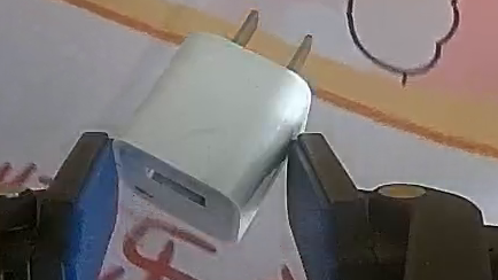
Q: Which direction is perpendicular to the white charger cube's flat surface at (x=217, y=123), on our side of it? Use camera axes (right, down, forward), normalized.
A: x=0.03, y=-0.38, z=-0.92
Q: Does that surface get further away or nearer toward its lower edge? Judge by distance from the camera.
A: nearer
